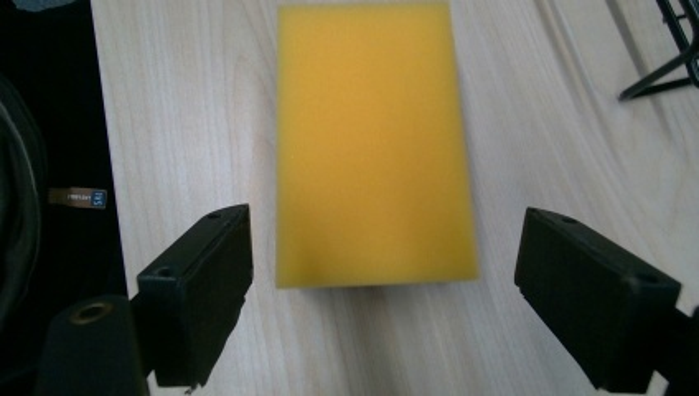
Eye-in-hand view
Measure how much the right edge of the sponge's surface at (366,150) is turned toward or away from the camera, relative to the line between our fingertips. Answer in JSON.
{"direction": "toward", "degrees": 1}

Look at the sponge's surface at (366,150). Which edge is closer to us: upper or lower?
Lower.

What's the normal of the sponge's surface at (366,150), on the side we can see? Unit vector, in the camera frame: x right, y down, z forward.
x=-0.01, y=-0.20, z=-0.98

